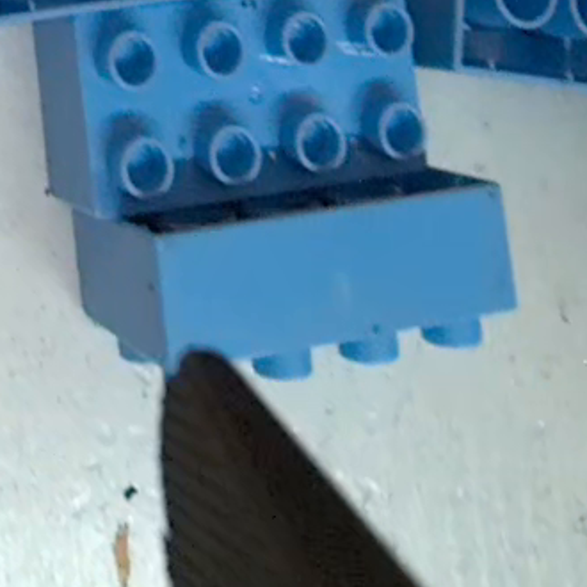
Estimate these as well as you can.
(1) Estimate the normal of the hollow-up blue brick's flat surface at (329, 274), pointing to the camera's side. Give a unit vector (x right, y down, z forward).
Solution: [0.54, 0.21, -0.82]
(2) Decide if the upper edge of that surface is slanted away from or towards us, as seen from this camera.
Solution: Towards.
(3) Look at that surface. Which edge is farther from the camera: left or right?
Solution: Right.
